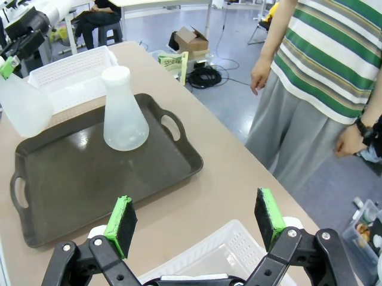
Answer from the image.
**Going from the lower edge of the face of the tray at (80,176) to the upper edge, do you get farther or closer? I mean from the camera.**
Farther.

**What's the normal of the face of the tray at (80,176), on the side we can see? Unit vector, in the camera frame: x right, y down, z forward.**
x=0.06, y=-0.65, z=-0.76

